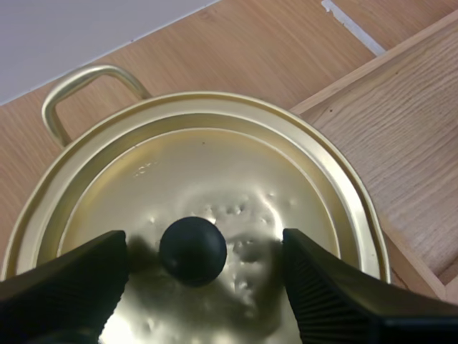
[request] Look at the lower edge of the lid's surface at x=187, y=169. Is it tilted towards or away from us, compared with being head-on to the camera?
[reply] towards
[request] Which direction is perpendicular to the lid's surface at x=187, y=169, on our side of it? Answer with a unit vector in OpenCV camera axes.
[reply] (-0.02, -0.41, -0.91)
